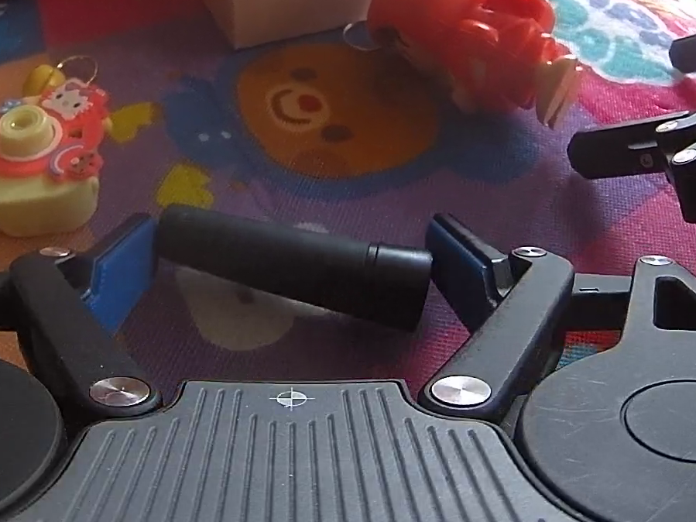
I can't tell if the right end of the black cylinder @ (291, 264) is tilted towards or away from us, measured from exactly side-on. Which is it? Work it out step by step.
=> Ends: right (426, 296); left (157, 226)
Axis, left to right (right, down, forward): [0.96, 0.23, -0.15]
Result: Towards us.
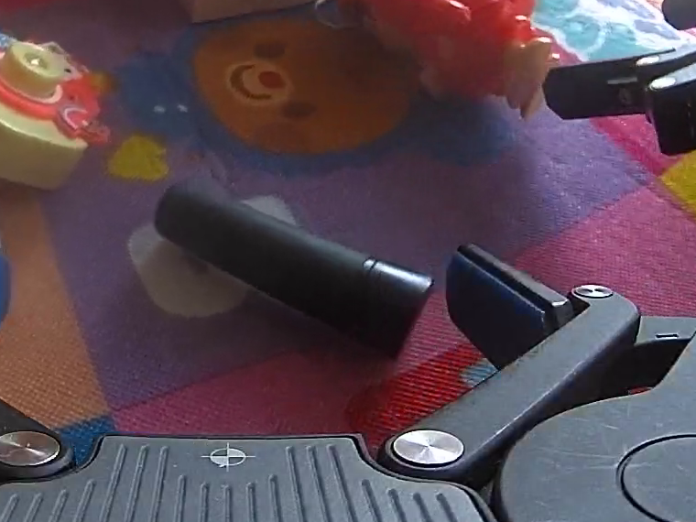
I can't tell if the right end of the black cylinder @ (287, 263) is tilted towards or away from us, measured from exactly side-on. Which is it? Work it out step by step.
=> Ends: right (415, 322); left (160, 200)
Axis, left to right (right, down, forward): [0.88, 0.41, -0.23]
Result: Towards us.
